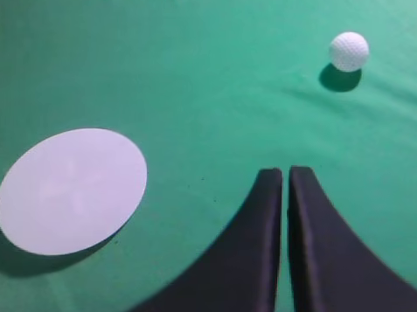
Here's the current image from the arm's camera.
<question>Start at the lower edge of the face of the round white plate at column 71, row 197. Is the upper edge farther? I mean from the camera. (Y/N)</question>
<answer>Y</answer>
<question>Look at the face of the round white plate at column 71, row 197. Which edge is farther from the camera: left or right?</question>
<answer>the left edge</answer>
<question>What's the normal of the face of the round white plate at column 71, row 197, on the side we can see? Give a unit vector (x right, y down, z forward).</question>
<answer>(-0.09, -0.53, -0.84)</answer>
